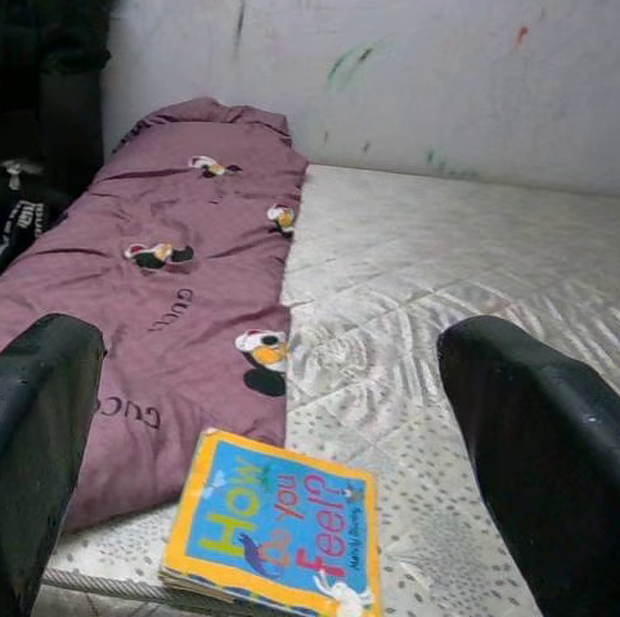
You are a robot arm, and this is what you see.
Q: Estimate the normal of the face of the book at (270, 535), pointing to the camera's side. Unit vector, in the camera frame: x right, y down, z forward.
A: (0.27, -0.82, -0.51)
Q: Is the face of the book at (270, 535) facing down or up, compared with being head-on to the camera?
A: up
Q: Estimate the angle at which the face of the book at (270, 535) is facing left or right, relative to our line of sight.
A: 17° right
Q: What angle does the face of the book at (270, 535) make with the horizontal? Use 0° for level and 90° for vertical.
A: 6°
